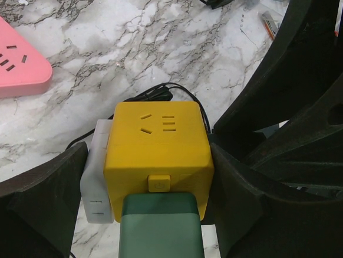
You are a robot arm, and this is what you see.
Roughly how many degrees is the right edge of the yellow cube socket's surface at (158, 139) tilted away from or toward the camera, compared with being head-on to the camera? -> 1 degree away
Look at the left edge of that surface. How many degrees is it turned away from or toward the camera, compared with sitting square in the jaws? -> 0 degrees
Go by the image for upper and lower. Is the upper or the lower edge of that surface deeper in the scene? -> upper
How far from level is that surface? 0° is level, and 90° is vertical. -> 51 degrees
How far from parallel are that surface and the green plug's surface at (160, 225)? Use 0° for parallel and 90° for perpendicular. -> 4 degrees
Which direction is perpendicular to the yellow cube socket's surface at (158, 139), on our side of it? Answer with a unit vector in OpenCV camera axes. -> [0.05, -0.75, -0.66]
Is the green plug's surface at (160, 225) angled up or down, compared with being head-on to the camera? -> up
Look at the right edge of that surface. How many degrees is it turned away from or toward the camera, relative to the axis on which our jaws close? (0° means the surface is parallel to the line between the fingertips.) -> 1 degree toward
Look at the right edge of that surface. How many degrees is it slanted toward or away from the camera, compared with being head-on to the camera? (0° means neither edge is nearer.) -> 0 degrees
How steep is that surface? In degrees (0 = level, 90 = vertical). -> 49 degrees
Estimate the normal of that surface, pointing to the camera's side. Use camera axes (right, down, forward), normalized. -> [0.03, -0.71, -0.71]
